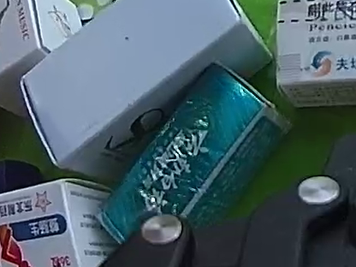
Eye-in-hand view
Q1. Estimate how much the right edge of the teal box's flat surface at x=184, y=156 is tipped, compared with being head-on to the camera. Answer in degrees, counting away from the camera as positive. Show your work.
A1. Normal (right, down, forward): x=-0.42, y=-0.19, z=-0.89
Result: -25

